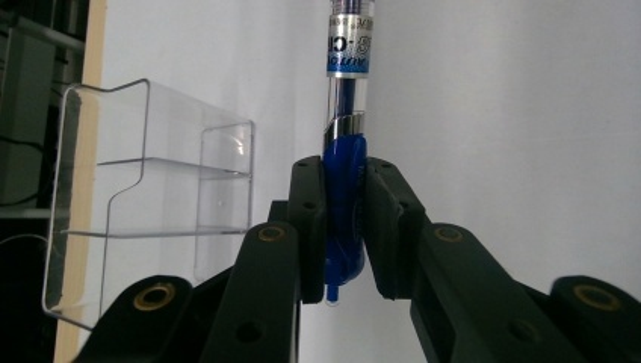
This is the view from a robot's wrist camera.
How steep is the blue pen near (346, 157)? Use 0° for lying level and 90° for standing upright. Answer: 19°.
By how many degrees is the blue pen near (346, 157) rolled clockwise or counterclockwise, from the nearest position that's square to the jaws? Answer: 0°.
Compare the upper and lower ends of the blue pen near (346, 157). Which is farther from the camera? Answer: The lower end.
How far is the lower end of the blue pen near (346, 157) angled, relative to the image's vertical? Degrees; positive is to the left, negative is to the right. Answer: 1
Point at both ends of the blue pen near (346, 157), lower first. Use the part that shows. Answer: (343, 305) and (349, 0)
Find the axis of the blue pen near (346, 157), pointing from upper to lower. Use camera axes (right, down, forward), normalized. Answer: (0.00, 0.97, 0.26)
